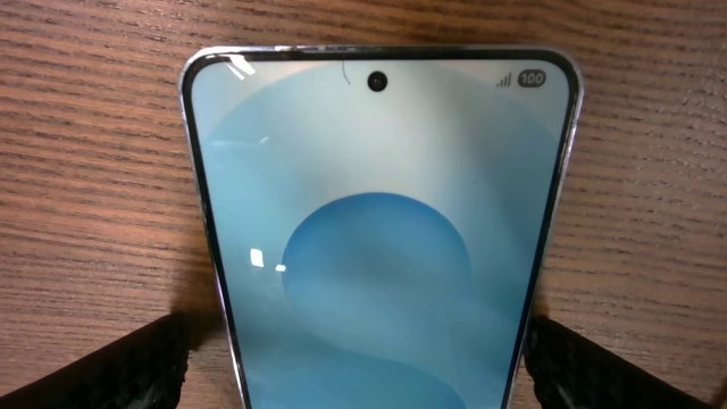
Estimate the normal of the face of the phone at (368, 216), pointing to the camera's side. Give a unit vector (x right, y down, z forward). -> [0.00, 0.42, -0.91]
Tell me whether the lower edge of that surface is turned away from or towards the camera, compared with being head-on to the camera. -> Away.
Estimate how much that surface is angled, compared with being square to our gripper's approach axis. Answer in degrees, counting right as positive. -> 1
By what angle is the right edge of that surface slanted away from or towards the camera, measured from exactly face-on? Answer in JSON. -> {"direction": "away", "degrees": 1}
